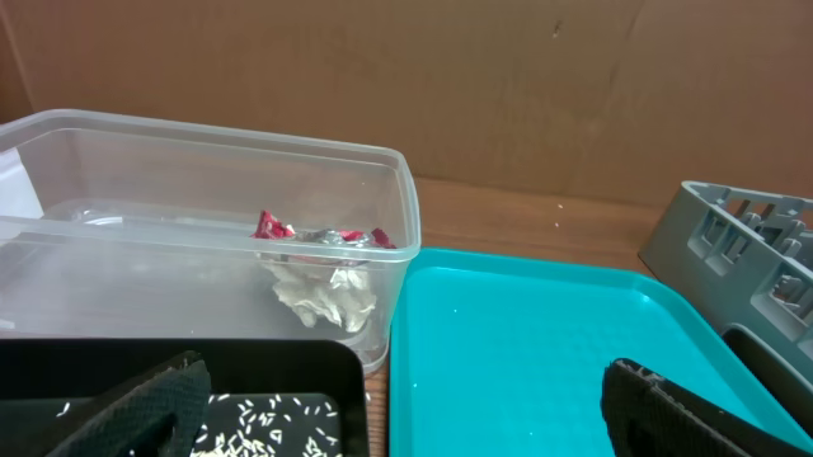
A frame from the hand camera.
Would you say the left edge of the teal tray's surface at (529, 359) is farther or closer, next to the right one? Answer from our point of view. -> closer
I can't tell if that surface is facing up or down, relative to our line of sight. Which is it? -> up
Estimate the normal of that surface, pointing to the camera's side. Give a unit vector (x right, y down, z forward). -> x=0.15, y=-0.85, z=-0.51
